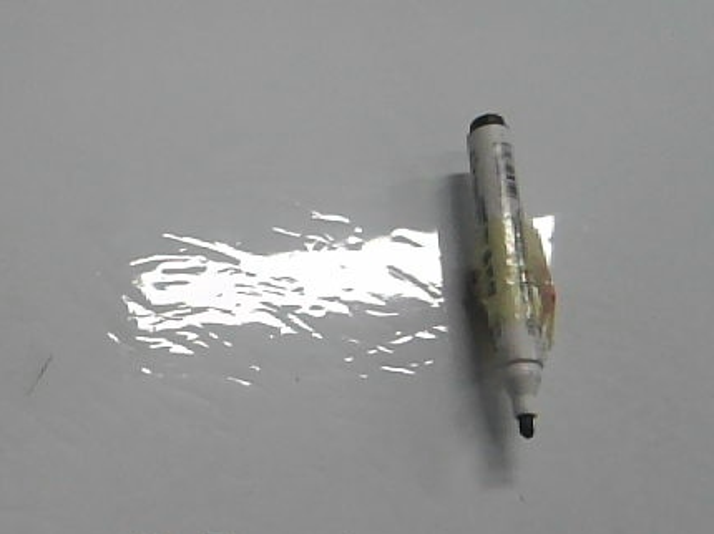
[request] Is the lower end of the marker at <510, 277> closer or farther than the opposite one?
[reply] Closer.
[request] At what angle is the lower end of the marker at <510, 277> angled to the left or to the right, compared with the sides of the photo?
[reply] 8° to the right.
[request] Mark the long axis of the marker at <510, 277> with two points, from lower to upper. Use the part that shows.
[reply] <532, 436> and <488, 114>
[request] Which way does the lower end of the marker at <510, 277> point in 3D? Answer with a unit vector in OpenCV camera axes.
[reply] x=0.08, y=0.91, z=-0.41
